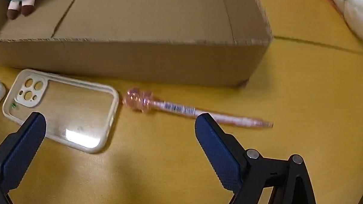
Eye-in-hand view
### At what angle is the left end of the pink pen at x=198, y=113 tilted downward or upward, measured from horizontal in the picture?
Upward by 11°.

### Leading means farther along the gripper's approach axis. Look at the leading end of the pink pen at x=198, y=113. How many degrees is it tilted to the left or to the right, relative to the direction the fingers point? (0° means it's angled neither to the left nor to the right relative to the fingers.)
To the left by 70°.

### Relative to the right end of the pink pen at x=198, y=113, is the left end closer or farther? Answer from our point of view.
Closer.

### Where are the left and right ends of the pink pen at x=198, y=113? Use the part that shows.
x=123, y=96 and x=272, y=126

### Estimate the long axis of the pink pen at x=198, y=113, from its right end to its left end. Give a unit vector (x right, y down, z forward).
(-0.97, -0.22, -0.07)

